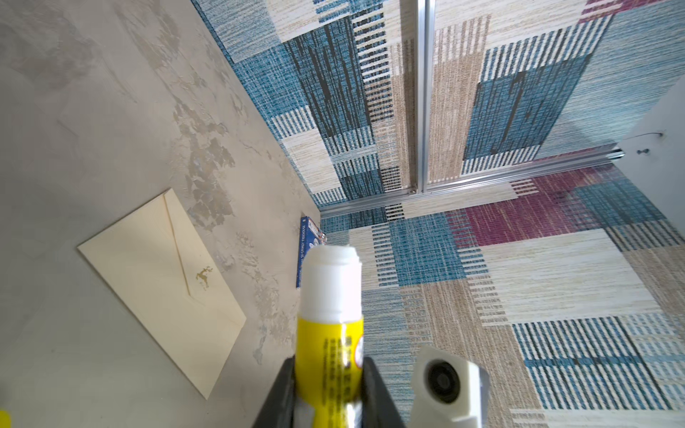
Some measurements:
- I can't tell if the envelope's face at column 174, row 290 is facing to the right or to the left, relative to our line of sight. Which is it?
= To the right
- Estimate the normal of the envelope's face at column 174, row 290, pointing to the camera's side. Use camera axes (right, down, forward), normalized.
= [0.96, -0.18, -0.20]
